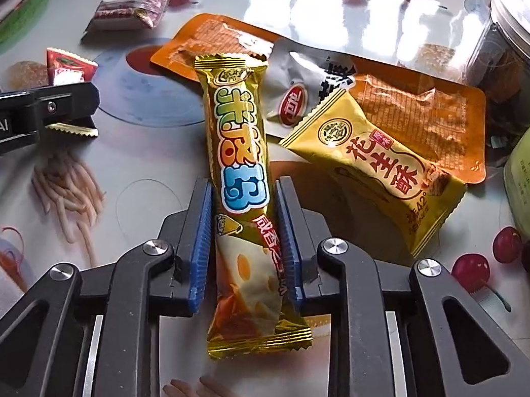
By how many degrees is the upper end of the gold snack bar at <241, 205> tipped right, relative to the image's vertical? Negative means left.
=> -5
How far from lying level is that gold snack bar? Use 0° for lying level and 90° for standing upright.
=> 3°
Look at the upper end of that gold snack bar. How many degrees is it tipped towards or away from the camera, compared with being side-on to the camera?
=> 21° away
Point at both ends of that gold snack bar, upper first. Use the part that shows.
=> <227, 52> and <256, 355>
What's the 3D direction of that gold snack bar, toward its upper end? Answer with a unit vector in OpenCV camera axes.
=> x=-0.12, y=-0.95, z=0.29
